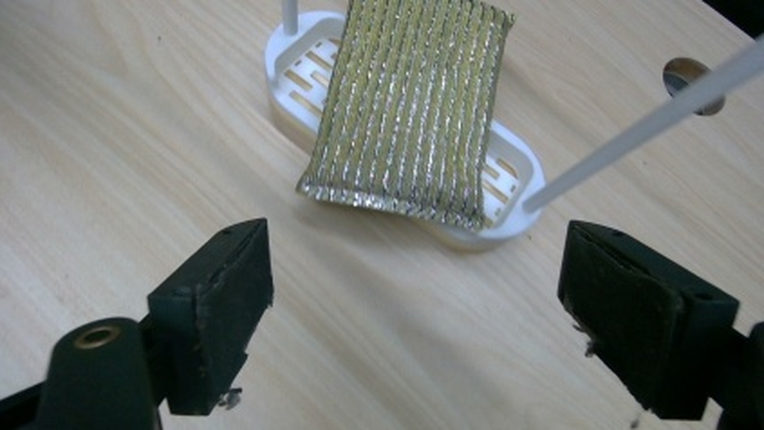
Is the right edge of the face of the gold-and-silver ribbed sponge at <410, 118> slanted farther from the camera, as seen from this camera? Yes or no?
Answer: yes
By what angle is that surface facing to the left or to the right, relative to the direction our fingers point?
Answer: to the right by 6°
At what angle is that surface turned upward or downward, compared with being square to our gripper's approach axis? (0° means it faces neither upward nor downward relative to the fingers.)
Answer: upward by 29°
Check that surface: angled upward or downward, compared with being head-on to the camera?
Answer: upward
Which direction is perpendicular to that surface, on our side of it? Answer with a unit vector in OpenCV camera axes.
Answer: [0.10, -0.20, -0.97]
